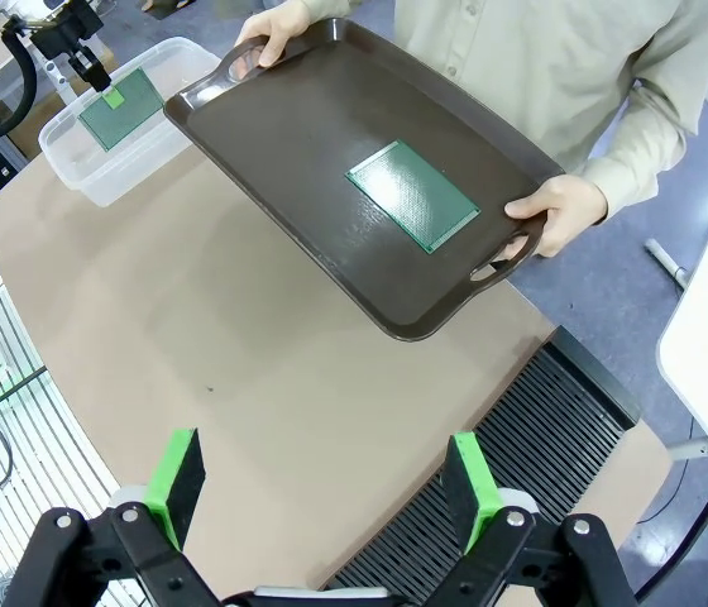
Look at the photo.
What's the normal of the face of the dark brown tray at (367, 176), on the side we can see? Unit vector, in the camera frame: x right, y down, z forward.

x=0.07, y=-0.37, z=-0.93

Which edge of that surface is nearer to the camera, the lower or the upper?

lower

